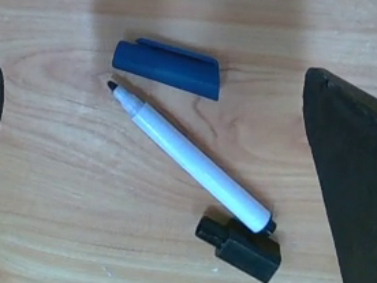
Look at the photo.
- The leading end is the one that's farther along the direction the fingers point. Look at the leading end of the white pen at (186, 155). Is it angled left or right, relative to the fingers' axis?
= left
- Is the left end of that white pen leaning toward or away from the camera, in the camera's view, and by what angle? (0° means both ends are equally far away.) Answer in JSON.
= {"direction": "toward", "degrees": 13}
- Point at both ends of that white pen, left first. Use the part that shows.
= (108, 82) and (271, 233)
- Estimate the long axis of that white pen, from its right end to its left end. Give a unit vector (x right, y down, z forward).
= x=-0.73, y=-0.66, z=-0.21
